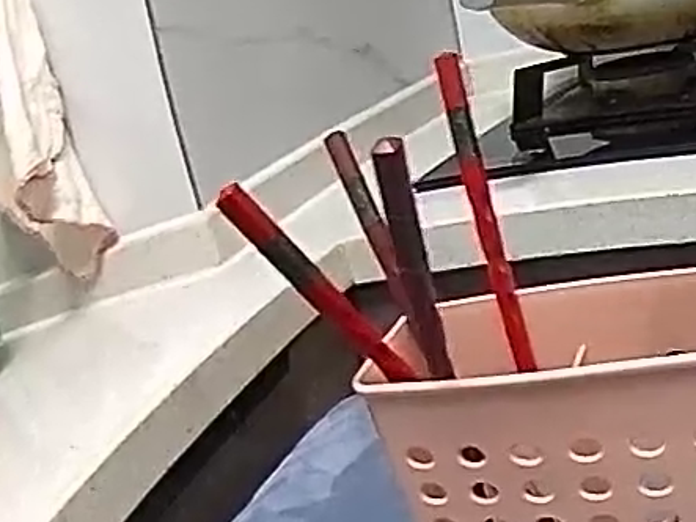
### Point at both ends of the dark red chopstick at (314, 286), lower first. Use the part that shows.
(409, 384) and (221, 188)

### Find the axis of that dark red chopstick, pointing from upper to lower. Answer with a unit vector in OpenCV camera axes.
[0.64, 0.68, 0.37]

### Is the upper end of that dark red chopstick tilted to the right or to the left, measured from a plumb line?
Left

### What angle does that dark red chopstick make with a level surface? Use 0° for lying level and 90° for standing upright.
67°

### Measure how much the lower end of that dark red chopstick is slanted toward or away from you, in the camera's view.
Away by 22°

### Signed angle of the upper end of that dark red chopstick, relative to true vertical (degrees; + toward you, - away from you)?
7

